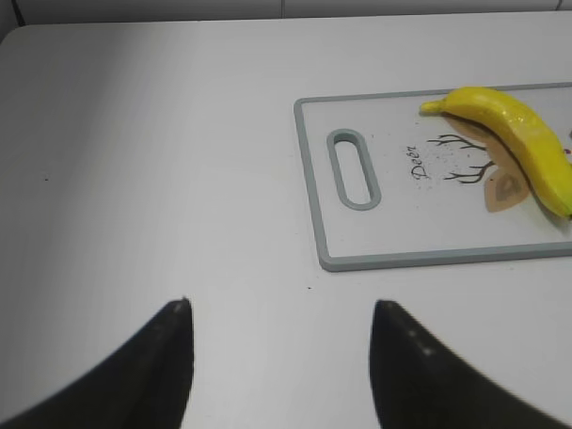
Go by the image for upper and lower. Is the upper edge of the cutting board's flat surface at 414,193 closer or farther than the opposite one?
farther

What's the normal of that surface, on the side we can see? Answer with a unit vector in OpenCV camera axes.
x=0.00, y=-0.62, z=-0.79

